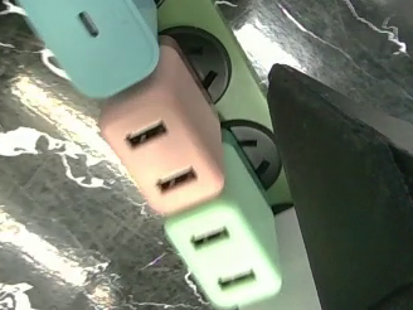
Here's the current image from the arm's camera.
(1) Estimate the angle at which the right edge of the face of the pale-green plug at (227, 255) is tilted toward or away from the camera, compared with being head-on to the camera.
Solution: away by 7°
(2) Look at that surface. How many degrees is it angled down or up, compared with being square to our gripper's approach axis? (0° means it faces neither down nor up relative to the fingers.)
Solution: up by 34°
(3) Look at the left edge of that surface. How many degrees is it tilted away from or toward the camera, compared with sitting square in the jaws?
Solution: away by 4°
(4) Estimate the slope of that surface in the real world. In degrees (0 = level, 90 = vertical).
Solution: 1°
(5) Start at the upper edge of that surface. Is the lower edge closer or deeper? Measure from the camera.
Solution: deeper
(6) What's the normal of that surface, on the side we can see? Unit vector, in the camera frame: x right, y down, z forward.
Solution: [0.07, 0.53, -0.85]
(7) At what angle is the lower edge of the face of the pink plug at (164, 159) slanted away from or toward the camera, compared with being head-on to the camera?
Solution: away by 34°
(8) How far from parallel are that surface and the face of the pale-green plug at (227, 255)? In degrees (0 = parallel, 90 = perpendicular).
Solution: 2°
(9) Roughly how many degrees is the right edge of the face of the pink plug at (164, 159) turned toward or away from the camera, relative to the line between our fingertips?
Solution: toward by 3°
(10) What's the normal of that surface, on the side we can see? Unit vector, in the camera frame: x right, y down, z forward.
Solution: [0.08, 0.56, -0.83]
